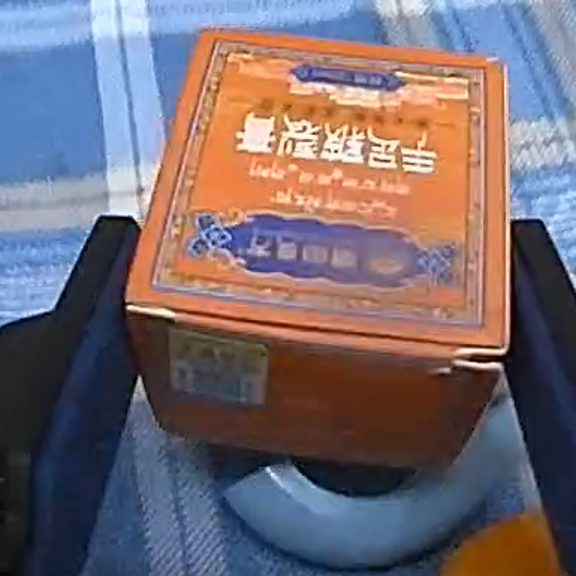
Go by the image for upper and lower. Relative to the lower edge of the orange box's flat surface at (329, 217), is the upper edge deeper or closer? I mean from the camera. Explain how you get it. Normal (right, down, forward): [0.00, -0.42, -0.91]
Result: deeper
